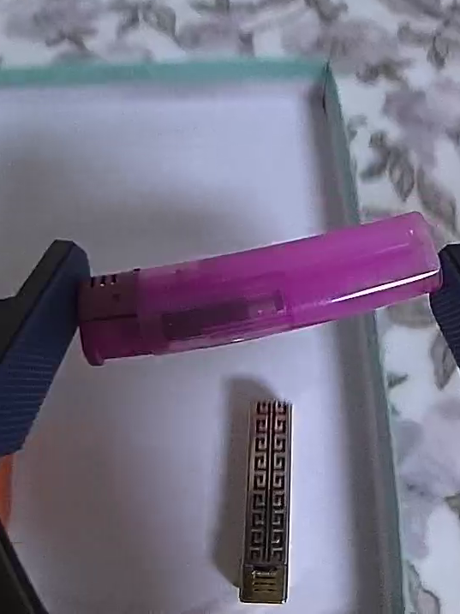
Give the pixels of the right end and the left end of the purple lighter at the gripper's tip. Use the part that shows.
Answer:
(436,246) and (78,324)
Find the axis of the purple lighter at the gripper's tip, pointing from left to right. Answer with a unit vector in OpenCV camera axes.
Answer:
x=0.98, y=-0.21, z=-0.03
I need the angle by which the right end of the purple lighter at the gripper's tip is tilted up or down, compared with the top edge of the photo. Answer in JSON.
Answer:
{"direction": "up", "degrees": 12}
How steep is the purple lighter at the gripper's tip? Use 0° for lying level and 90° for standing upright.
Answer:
4 degrees
